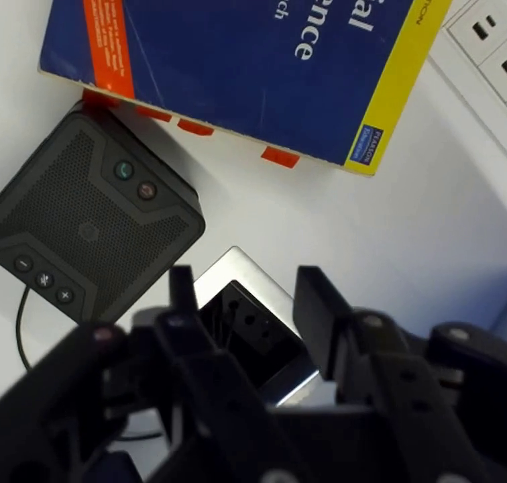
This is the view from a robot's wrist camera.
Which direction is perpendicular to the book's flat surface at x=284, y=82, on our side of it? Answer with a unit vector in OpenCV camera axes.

x=0.23, y=0.32, z=-0.92

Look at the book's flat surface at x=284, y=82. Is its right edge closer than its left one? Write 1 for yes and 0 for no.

0

